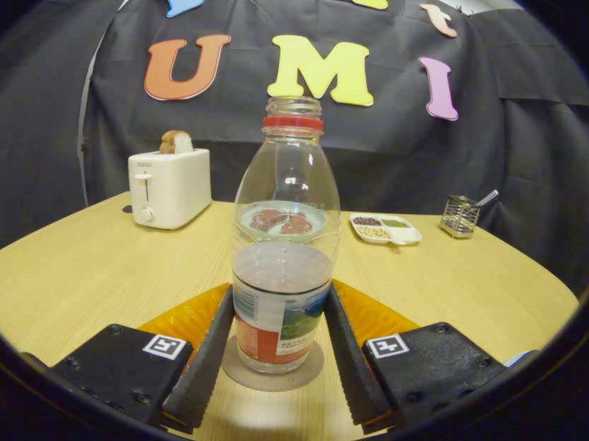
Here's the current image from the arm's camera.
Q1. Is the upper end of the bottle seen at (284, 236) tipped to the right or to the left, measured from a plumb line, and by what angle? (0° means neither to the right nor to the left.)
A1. 1 degree to the left

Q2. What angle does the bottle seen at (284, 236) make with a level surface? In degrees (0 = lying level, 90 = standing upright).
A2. 76 degrees

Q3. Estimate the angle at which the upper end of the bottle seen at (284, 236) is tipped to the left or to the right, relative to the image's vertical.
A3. 6 degrees to the right

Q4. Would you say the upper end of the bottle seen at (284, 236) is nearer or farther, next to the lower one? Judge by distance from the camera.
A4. Nearer

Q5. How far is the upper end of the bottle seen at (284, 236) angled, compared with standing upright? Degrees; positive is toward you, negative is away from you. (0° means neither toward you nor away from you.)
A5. -14

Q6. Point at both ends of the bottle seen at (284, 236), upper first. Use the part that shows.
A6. (297, 96) and (267, 373)

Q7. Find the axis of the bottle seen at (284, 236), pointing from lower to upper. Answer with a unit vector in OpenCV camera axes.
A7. (0.09, -0.98, -0.15)

